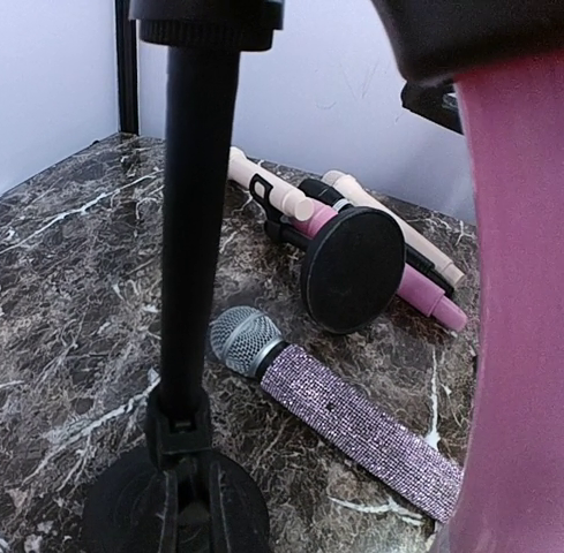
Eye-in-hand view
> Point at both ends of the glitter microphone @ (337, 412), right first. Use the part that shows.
(460, 505) and (216, 318)
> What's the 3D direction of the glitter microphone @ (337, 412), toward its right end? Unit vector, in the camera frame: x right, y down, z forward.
x=0.79, y=0.51, z=-0.34
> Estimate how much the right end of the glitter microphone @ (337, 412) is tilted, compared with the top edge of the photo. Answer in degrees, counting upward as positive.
-38
